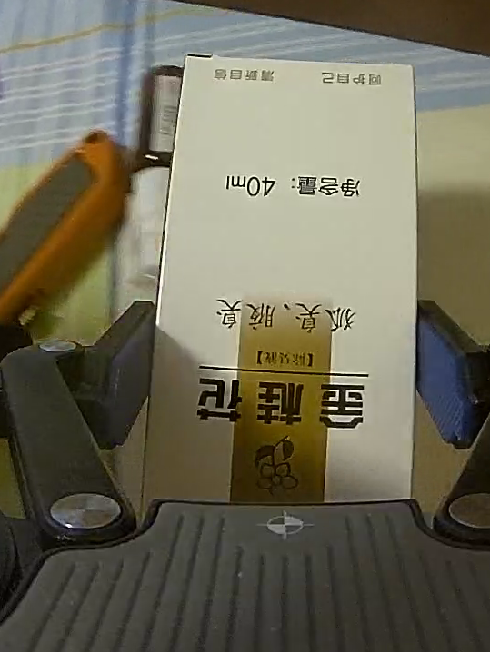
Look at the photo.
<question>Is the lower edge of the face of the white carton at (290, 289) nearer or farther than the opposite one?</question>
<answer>nearer</answer>
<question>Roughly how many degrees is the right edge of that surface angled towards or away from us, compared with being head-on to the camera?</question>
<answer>towards by 1 degree</answer>
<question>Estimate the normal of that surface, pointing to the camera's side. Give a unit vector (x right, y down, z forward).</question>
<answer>(-0.08, -0.13, -0.99)</answer>
